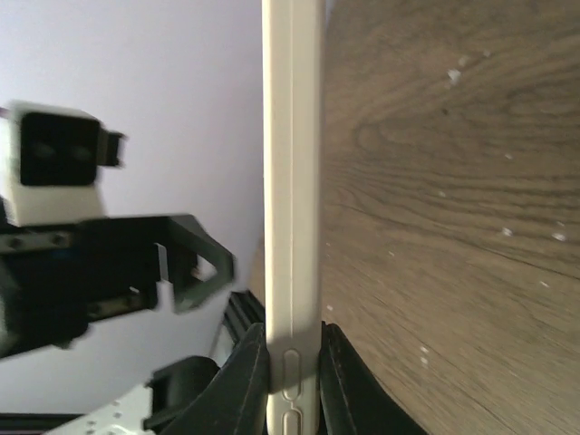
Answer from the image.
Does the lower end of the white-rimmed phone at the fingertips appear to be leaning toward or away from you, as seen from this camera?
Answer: Away
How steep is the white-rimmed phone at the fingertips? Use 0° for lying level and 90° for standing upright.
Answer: 19 degrees
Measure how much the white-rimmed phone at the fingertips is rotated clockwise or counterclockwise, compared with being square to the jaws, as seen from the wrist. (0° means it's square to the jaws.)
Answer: 0 degrees
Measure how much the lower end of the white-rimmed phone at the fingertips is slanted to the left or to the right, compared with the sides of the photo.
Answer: 0 degrees
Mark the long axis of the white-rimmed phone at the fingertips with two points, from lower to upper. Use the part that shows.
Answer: (292, 434) and (292, 0)
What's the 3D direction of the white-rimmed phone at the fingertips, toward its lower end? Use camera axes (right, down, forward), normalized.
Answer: x=0.00, y=0.98, z=0.20
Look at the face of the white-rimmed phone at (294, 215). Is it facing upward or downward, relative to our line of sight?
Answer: Down
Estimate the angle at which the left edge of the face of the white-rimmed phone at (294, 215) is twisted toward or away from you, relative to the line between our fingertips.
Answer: Toward by 5 degrees
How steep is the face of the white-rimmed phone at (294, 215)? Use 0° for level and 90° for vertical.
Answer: 73 degrees
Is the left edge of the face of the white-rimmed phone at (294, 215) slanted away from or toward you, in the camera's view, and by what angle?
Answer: Toward by 5 degrees
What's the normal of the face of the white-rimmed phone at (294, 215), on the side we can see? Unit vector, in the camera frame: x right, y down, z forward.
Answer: x=0.08, y=0.20, z=-0.98
